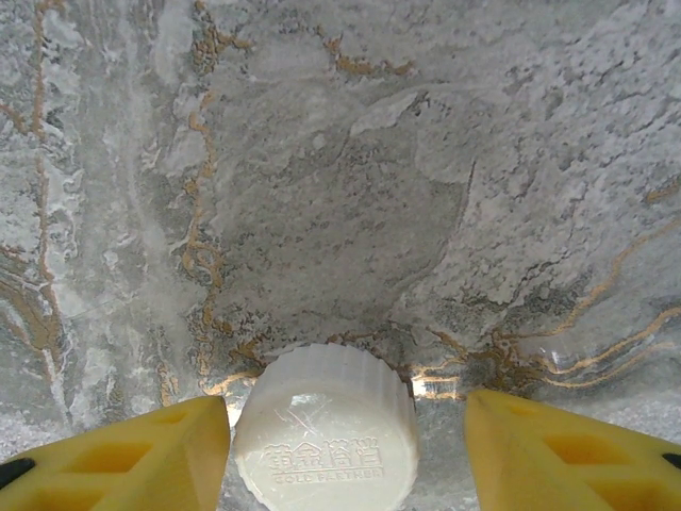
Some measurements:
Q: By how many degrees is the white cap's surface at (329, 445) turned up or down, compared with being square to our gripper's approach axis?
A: Up by 8°.
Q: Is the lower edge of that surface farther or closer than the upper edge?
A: Farther.
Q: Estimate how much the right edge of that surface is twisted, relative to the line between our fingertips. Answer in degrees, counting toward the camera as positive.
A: 5
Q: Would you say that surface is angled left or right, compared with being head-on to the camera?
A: Left.
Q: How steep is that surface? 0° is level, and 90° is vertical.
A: 2°.
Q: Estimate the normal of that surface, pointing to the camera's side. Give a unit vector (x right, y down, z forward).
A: (-0.08, 0.30, -0.95)
